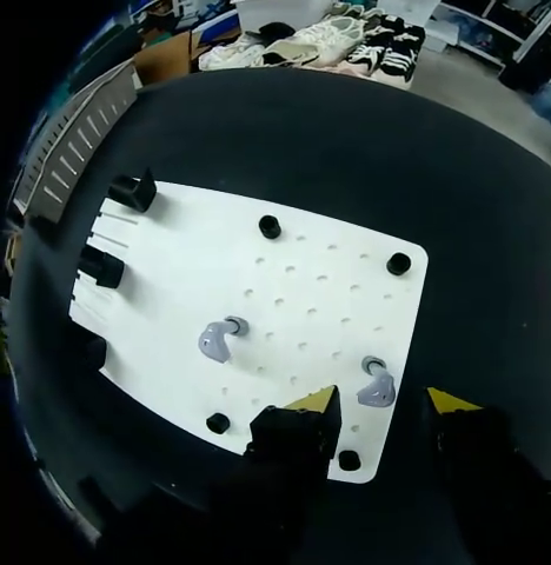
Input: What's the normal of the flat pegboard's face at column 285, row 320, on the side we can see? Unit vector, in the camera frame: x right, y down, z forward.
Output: (-0.20, -0.21, -0.96)
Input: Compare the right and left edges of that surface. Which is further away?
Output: The left edge.
